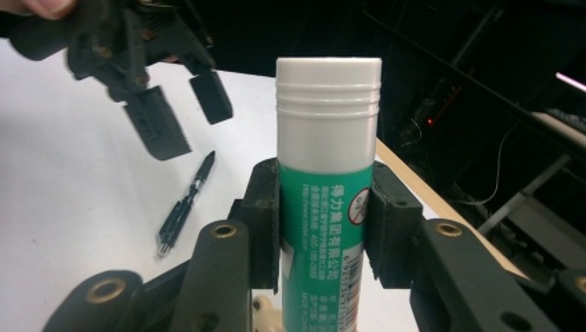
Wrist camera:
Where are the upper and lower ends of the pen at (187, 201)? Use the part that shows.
(215, 152) and (156, 255)
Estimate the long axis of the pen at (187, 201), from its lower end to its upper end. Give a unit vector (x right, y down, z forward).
x=0.10, y=-0.58, z=0.81
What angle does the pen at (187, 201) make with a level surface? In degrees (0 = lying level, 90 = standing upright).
1 degree
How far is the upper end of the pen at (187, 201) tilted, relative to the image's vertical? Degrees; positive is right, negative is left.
30
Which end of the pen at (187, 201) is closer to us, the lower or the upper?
lower
